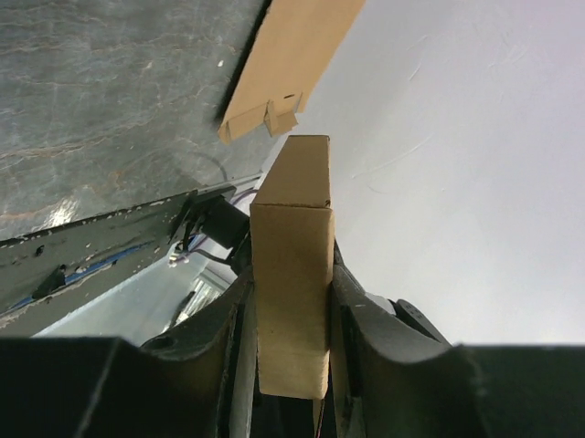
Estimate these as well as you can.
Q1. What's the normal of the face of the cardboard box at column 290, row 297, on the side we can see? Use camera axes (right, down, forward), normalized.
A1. (-0.12, 0.40, -0.91)

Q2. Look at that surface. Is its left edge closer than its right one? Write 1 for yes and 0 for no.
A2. 0

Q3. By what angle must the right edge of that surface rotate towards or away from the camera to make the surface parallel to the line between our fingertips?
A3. turn it away from the camera by 6°

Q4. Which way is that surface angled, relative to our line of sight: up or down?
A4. down

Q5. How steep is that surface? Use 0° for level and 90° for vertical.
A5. 81°

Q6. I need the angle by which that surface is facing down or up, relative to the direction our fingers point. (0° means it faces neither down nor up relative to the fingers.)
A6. up by 26°

